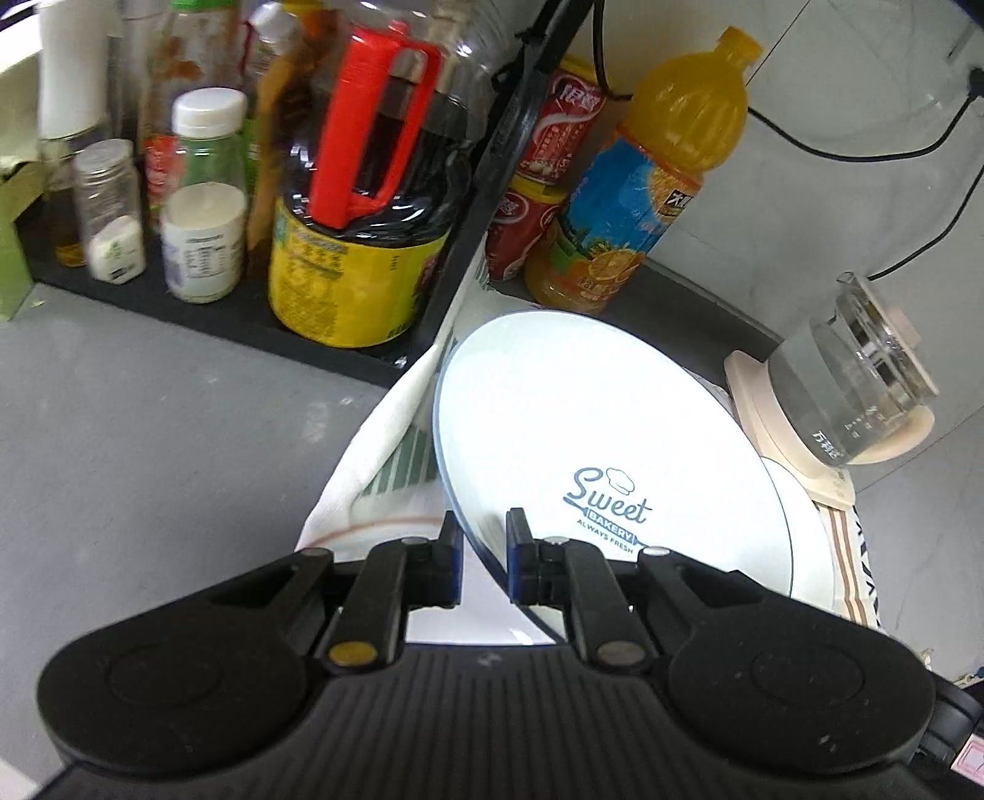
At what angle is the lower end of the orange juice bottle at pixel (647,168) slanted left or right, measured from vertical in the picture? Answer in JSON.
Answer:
{"direction": "left", "degrees": 35}
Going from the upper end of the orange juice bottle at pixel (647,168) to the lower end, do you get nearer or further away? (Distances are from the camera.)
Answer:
further away
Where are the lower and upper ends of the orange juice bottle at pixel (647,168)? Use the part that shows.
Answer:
(550,309) and (742,32)
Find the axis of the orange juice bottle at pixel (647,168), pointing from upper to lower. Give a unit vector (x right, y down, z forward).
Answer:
(-0.41, 0.60, 0.69)
